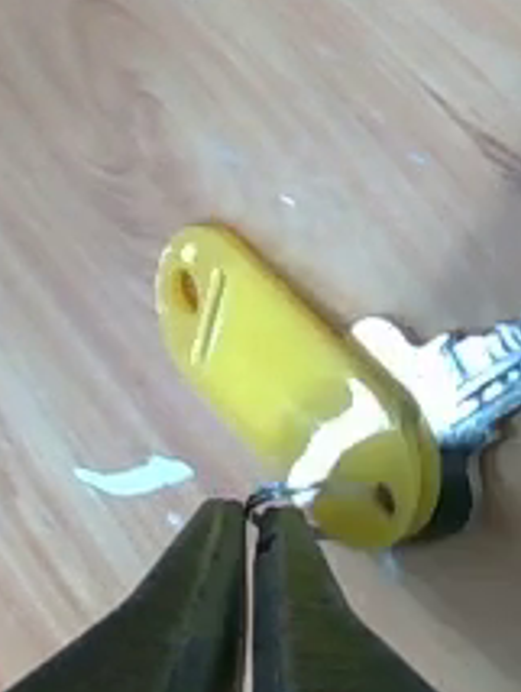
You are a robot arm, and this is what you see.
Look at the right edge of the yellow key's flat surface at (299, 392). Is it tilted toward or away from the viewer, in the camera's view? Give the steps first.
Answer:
Normal (right, down, forward): (-0.76, 0.25, -0.60)
Result: Toward
